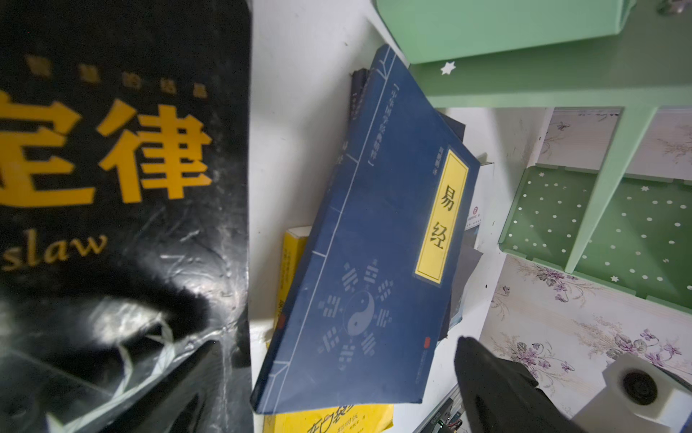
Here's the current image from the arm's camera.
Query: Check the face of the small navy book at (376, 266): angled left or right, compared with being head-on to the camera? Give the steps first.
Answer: Normal (right, down, forward): x=0.61, y=0.09, z=-0.79
Result: right
